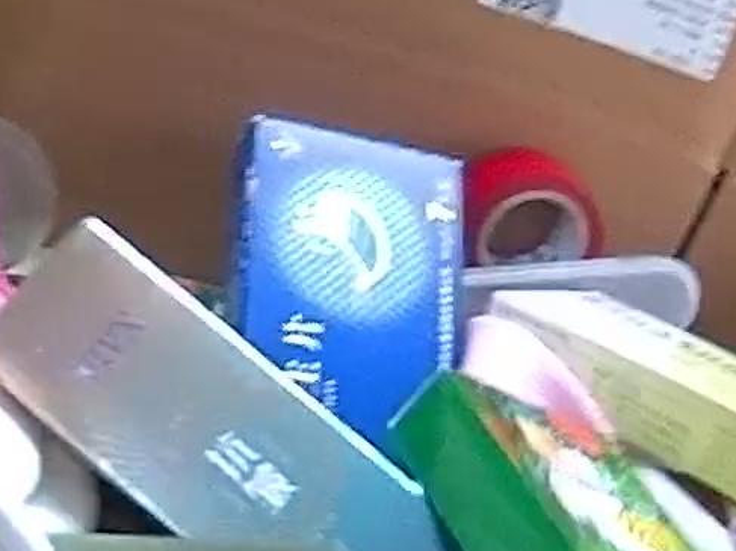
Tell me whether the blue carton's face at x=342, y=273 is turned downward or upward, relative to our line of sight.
Up.

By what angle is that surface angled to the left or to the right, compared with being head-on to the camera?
22 degrees right.

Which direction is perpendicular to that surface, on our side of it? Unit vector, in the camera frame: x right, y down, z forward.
x=0.37, y=-0.36, z=-0.86

